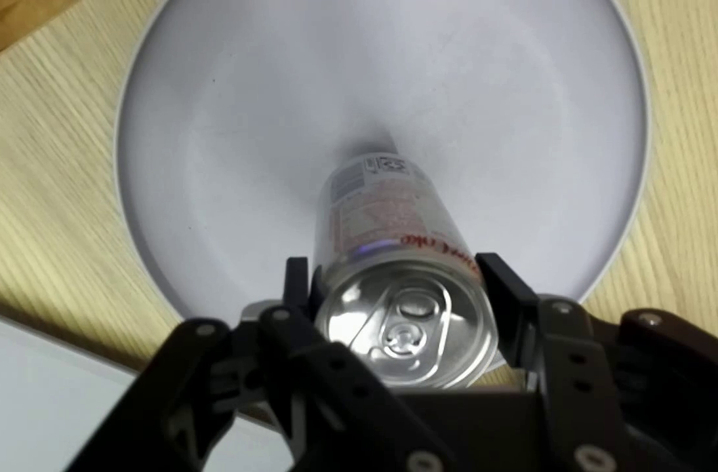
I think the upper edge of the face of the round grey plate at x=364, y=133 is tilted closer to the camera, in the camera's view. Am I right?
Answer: yep
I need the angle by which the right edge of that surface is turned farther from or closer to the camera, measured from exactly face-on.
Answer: 4 degrees farther from the camera
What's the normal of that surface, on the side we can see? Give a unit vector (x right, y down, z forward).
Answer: (0.05, 0.38, -0.92)
